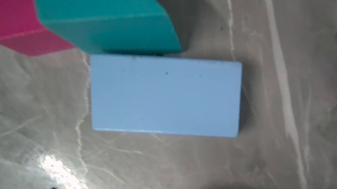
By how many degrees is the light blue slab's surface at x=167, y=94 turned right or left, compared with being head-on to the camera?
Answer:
left by 9°
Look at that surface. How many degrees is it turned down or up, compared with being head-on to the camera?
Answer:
up by 11°
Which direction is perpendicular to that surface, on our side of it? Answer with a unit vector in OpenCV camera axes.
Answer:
x=-0.16, y=-0.20, z=-0.97
